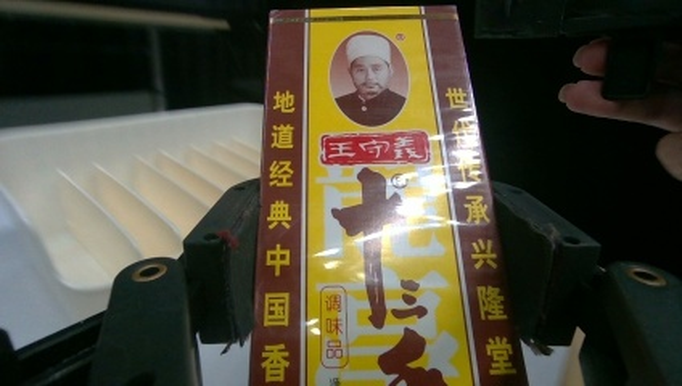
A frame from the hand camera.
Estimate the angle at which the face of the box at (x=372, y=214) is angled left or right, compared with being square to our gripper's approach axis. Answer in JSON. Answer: {"direction": "right", "degrees": 1}
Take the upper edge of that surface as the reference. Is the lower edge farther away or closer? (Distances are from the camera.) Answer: closer
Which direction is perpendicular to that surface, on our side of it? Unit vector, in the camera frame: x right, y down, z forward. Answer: (0.01, -0.37, -0.93)
